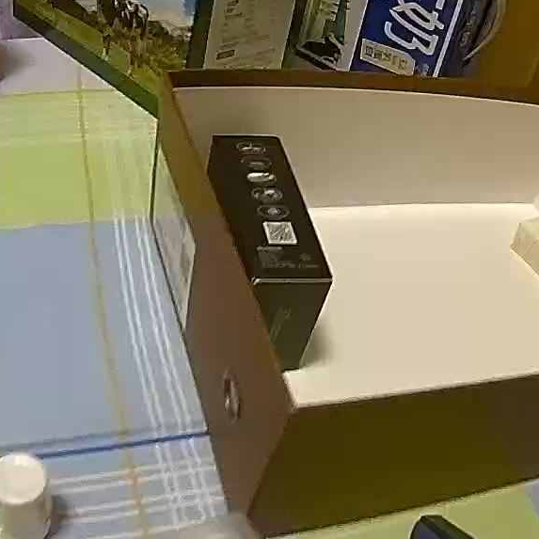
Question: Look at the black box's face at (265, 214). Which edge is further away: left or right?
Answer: Right

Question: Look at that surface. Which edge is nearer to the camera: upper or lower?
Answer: Lower

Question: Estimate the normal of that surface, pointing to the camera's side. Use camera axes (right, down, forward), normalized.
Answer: x=0.21, y=-0.70, z=-0.68

